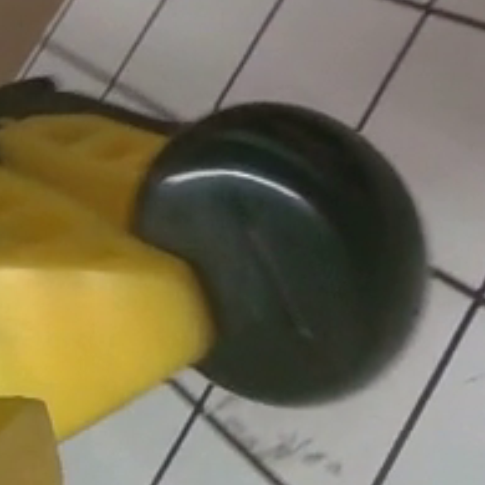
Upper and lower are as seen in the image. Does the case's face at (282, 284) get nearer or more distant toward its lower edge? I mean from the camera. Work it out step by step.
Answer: Normal (right, down, forward): (-0.51, 0.42, -0.75)
Result: more distant
